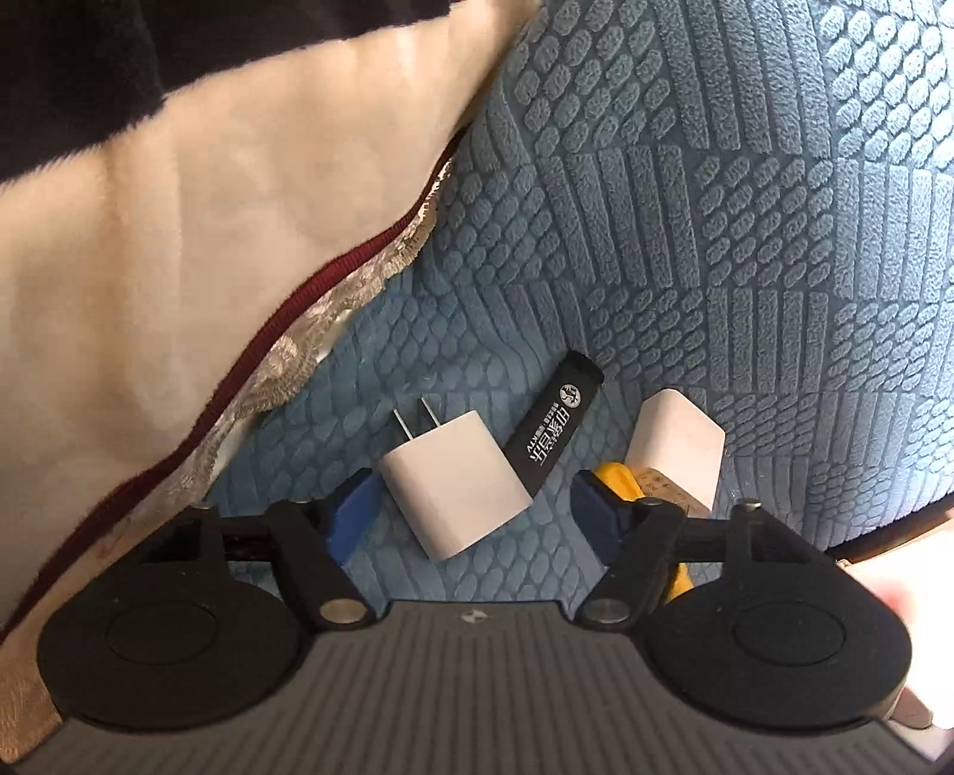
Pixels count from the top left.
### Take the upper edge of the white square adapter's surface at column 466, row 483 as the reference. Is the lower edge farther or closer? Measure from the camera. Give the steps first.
Normal (right, down, forward): (0.36, -0.43, -0.83)
Result: closer

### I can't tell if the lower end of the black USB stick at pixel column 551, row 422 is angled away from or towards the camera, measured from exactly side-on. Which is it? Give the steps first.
Ends: lower column 514, row 486; upper column 587, row 357
Axis, upper to lower (right, down, forward): (-0.50, 0.68, -0.53)
Result: towards

